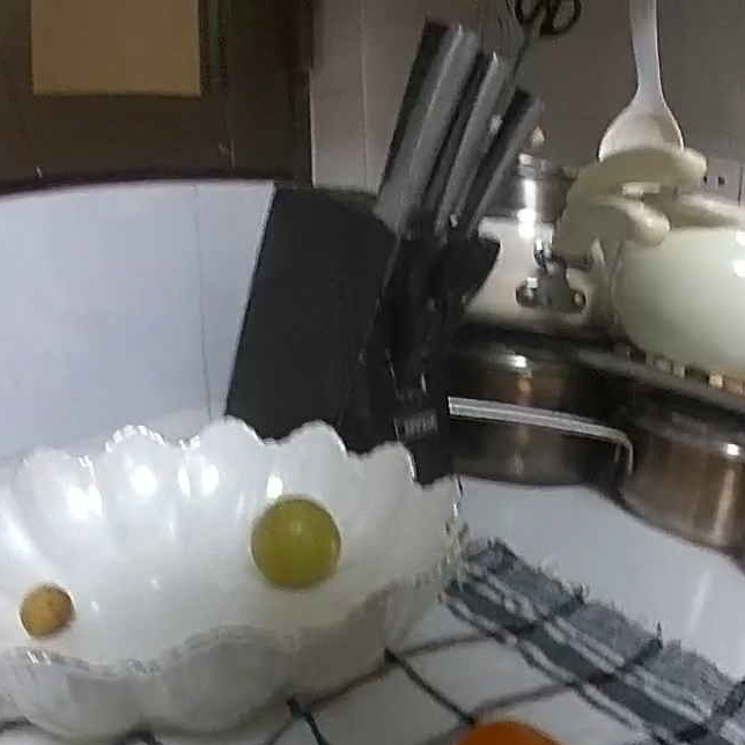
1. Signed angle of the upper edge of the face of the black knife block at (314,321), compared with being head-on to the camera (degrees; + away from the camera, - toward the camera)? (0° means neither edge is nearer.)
-4
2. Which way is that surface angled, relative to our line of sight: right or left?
Left
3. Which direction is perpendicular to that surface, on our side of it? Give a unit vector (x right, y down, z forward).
[-0.66, 0.09, -0.74]
